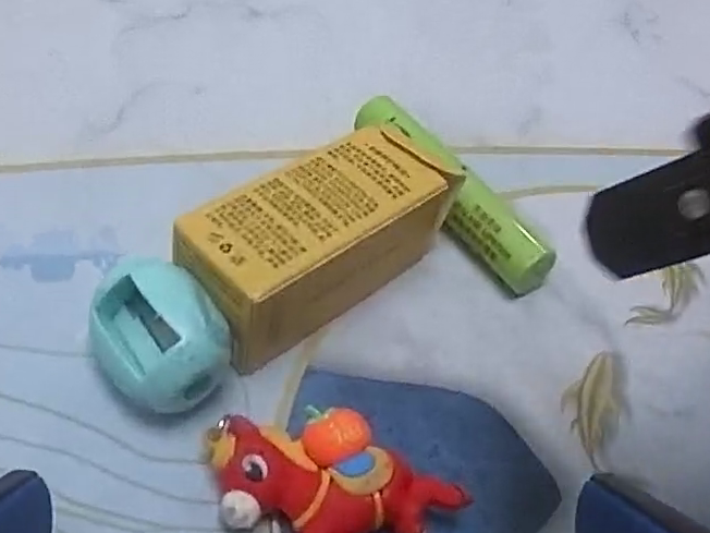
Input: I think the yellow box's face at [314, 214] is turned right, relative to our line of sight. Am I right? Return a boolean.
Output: True
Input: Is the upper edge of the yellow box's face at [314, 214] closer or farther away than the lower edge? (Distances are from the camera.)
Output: Farther away
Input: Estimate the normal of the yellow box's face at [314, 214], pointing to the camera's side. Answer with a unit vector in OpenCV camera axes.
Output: [0.18, -0.65, -0.74]
